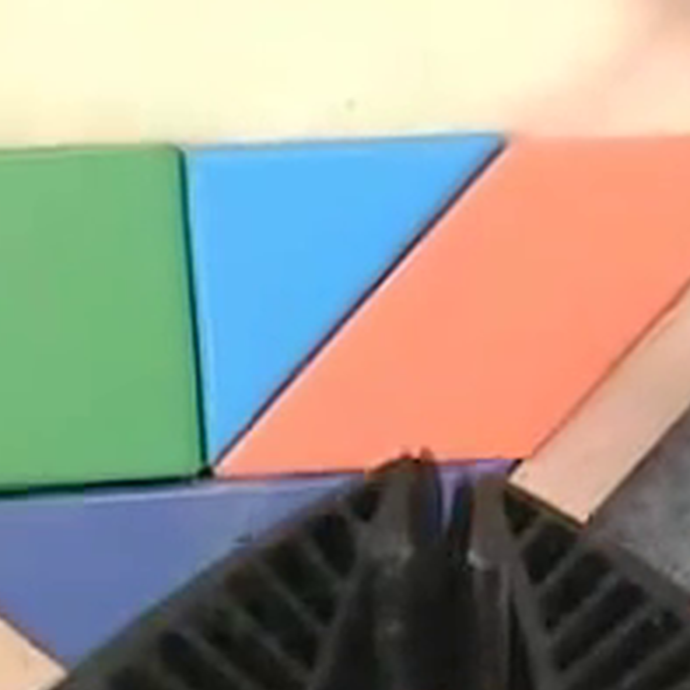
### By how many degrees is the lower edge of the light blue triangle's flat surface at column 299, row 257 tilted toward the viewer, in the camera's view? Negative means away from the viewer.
-2

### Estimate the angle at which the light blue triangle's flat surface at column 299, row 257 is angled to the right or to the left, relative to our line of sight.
0 degrees.

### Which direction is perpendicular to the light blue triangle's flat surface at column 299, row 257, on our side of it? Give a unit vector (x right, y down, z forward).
x=0.02, y=0.10, z=-1.00

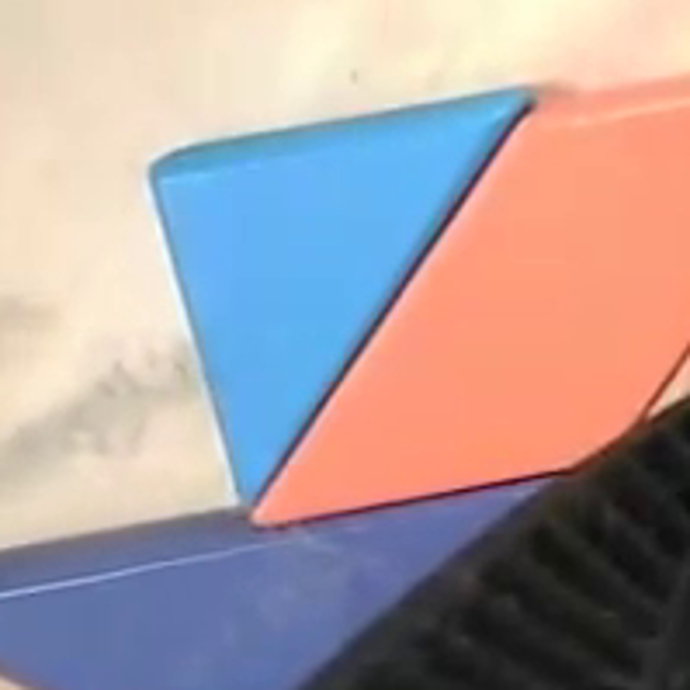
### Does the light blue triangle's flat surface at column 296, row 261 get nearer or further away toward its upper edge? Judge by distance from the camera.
Nearer.

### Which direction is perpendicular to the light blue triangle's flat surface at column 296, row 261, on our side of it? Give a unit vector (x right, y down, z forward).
x=-0.24, y=0.28, z=-0.93

